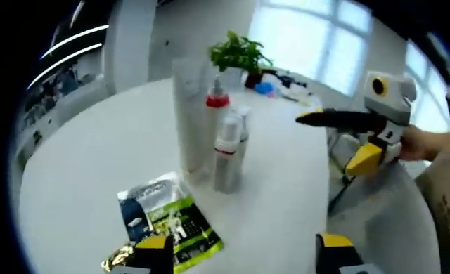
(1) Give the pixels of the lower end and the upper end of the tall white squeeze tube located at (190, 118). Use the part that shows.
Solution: (195, 180) and (192, 58)
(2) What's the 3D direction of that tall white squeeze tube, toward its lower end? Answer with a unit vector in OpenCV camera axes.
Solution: [-0.08, 0.86, 0.50]
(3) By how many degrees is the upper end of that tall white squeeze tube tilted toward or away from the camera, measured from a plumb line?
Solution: 1° away from the camera
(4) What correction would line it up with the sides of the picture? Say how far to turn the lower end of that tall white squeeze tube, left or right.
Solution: Turn it 1° left
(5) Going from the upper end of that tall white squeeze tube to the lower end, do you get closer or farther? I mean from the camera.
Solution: Farther
